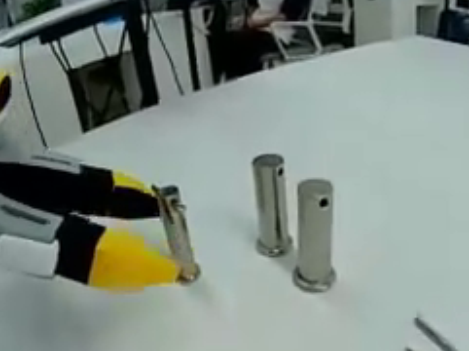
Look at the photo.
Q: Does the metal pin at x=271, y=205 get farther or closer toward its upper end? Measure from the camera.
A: closer
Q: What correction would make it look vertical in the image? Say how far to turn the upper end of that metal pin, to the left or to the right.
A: turn it right by 4 deg
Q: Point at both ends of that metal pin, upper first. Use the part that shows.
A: x=267, y=154 and x=275, y=256
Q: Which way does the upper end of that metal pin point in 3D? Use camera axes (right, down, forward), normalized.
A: x=-0.11, y=-0.88, z=-0.45
